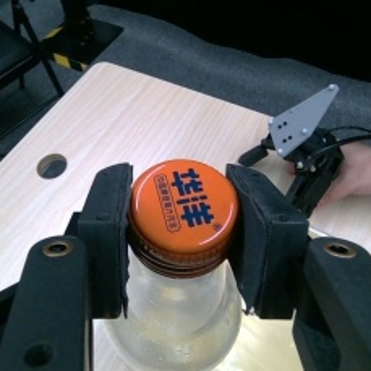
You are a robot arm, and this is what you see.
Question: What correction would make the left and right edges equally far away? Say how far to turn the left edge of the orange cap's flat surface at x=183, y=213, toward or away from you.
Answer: turn it away from me by 5°

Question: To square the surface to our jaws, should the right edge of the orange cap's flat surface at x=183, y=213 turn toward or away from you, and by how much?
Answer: turn it away from me by 1°

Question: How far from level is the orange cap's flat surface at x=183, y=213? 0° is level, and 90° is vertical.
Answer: 5°

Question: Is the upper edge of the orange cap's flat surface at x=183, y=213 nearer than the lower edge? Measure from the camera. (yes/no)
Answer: no

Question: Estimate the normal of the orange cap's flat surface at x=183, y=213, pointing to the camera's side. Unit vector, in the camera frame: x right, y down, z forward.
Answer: [0.08, -0.56, -0.82]

